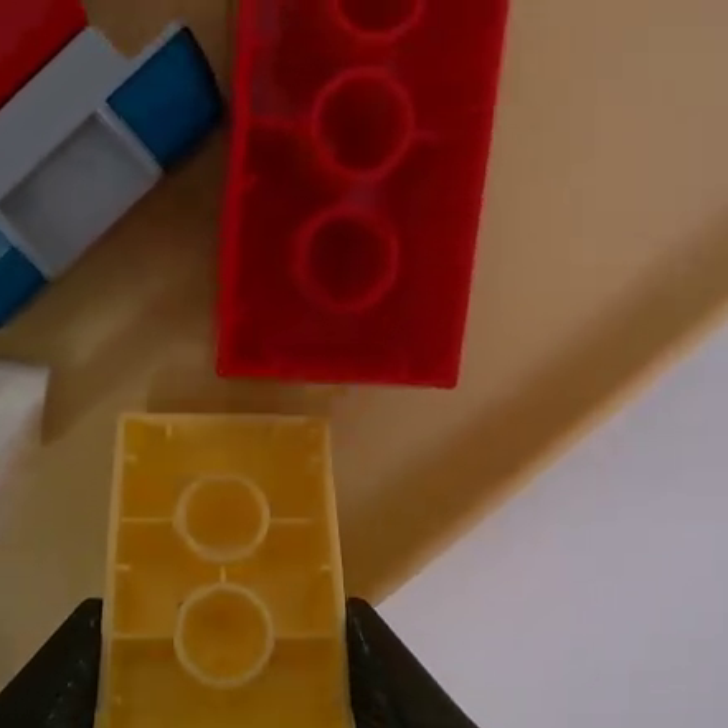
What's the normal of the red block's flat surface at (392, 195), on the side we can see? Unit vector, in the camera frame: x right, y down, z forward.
(0.25, 0.12, -0.96)
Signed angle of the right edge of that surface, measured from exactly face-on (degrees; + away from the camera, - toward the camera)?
17
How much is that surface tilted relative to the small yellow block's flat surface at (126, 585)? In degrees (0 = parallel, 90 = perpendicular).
39°
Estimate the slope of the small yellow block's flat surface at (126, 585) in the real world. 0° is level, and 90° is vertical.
41°
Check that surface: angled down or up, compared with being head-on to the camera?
up
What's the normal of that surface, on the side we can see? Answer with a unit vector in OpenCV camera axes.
(0.19, -0.53, -0.82)
